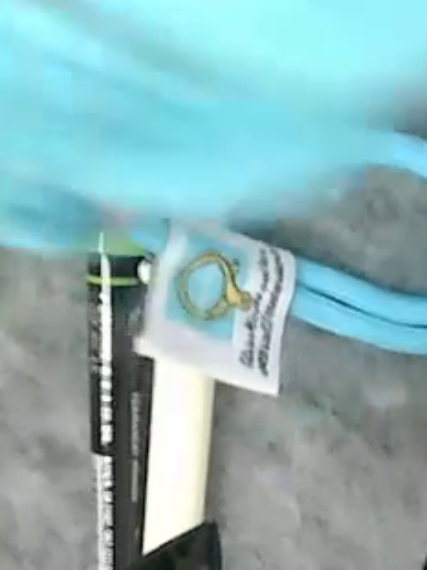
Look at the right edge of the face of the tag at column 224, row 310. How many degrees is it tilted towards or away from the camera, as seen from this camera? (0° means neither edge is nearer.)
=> 14 deg away from the camera.
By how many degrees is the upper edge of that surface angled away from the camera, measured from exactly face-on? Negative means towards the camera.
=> 3
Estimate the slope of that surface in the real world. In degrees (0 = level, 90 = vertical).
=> 22 deg.
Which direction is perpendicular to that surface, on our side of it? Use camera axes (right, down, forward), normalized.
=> (0.23, -0.08, -0.97)
